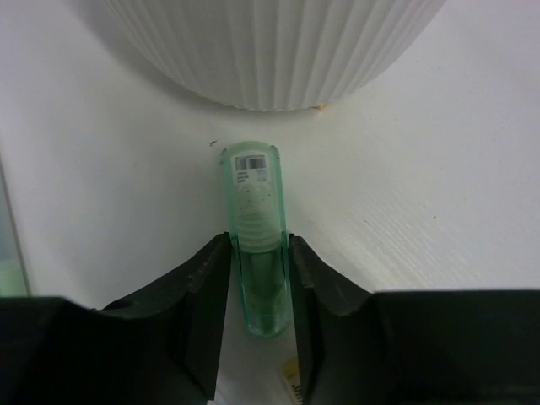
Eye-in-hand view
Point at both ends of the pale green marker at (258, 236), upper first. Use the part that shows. (246, 141) and (271, 336)
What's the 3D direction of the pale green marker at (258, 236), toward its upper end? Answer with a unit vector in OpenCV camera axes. (-0.12, -0.99, -0.05)
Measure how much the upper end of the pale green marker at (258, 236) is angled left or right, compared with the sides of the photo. Left by 7°
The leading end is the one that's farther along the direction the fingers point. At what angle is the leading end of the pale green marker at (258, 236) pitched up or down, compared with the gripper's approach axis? Up by 43°
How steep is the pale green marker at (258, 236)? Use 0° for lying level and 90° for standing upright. 11°
